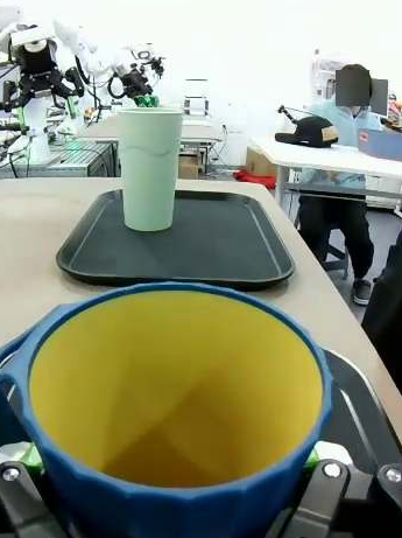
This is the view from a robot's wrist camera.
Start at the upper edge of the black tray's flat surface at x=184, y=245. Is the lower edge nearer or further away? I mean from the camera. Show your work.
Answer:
Normal (right, down, forward): (0.05, -0.90, -0.43)
Result: Nearer.
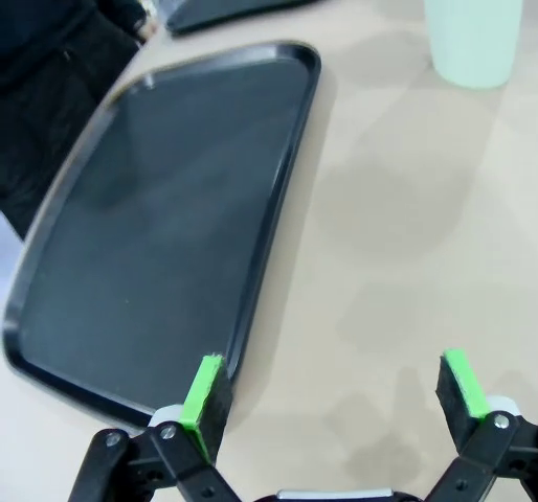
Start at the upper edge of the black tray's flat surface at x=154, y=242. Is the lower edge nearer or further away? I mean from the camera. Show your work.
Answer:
Normal (right, down, forward): (-0.36, -0.46, -0.81)
Result: Nearer.
